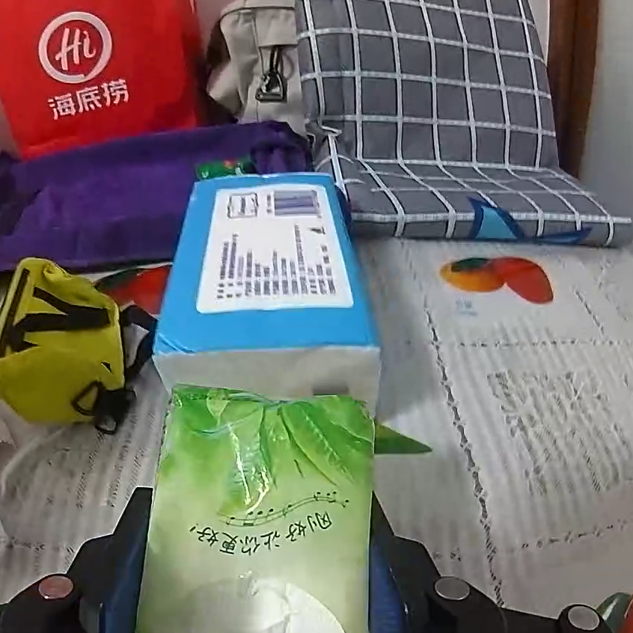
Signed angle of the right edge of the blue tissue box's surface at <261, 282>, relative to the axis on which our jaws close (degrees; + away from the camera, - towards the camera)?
-6
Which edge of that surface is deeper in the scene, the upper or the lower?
Upper
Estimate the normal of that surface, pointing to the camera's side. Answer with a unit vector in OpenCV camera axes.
[0.01, -0.75, -0.67]
